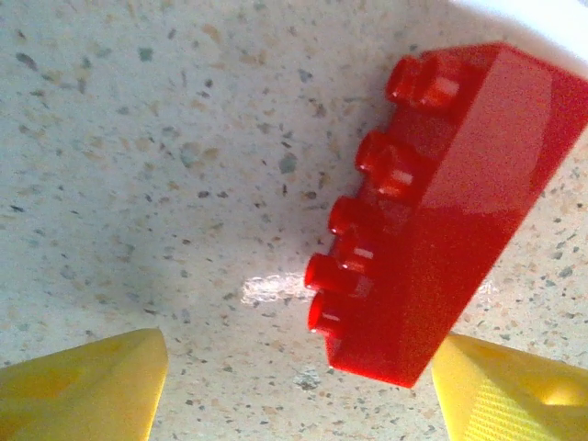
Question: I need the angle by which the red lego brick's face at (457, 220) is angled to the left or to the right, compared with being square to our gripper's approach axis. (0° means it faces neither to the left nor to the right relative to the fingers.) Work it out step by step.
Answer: Normal (right, down, forward): [-0.05, 0.39, -0.92]
Fingers: [0.02, -0.46, 0.89]
Result: Left by 2°

